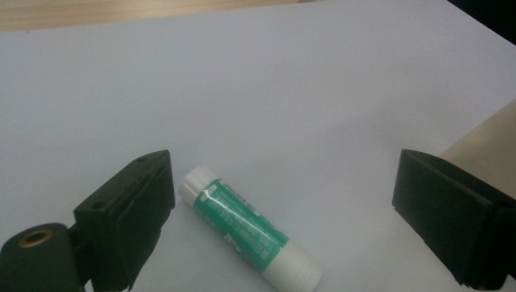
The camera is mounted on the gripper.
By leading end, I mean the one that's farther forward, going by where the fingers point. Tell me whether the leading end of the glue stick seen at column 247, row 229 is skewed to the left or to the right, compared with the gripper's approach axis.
left
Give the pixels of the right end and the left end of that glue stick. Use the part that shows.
column 314, row 288 and column 186, row 176
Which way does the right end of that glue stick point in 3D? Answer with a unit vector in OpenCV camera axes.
(0.77, 0.58, -0.27)
